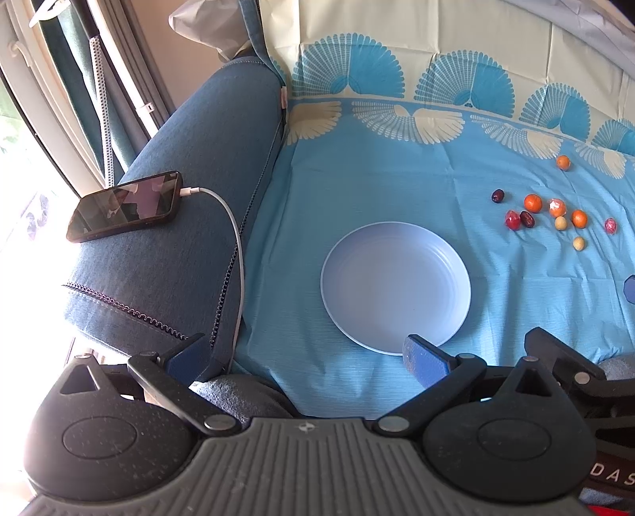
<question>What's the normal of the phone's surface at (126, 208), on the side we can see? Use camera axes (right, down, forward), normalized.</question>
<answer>[0.03, -0.54, -0.84]</answer>
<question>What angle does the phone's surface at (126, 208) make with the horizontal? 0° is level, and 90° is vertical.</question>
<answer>8°.</answer>
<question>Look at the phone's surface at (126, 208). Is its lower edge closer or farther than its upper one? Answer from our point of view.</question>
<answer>Closer.</answer>
